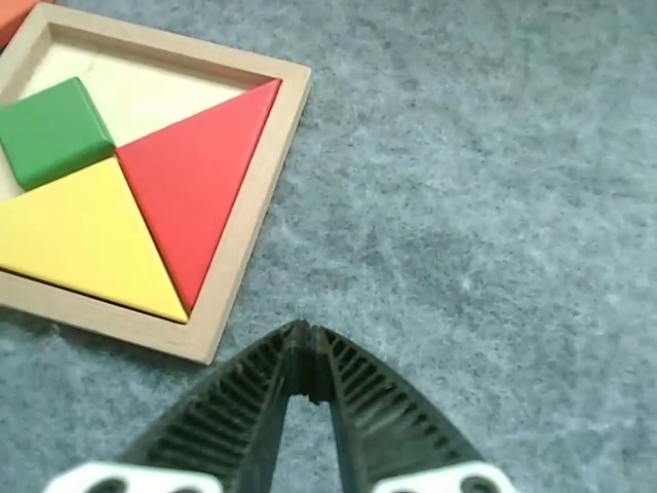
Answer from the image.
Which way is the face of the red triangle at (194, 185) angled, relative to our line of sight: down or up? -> up
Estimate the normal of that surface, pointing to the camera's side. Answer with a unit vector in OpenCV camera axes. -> [0.03, -0.35, -0.94]
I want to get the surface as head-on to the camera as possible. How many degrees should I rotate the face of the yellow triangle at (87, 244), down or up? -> turn it 22° down
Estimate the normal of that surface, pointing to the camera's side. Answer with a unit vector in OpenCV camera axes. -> [0.01, -0.34, -0.94]
